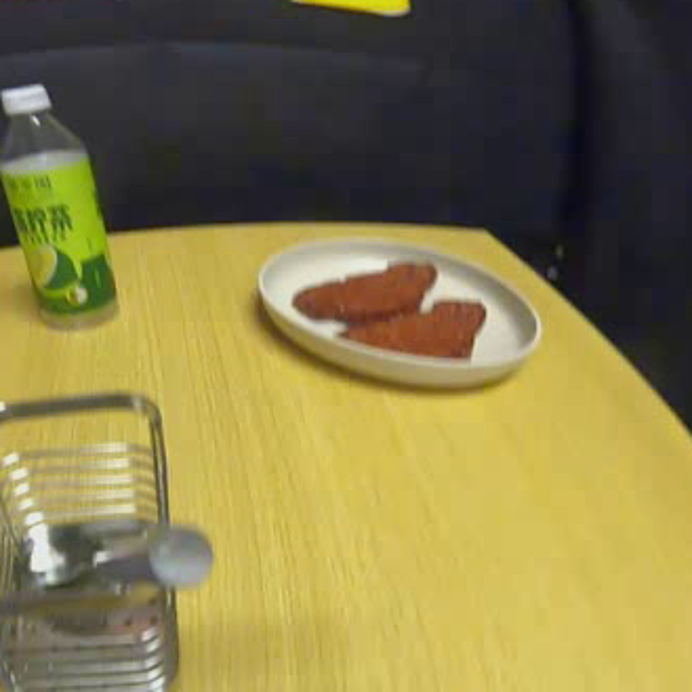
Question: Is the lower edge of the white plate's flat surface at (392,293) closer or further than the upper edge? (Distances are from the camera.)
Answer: closer

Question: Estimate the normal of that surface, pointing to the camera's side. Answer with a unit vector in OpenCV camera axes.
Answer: (0.04, -0.84, -0.55)

